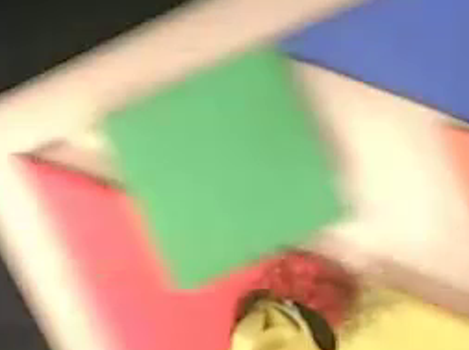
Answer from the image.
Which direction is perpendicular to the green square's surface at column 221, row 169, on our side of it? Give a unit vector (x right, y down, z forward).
(0.23, 0.13, -0.96)

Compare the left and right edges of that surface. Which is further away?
Right.

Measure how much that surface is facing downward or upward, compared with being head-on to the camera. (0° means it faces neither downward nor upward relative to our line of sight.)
7° down.

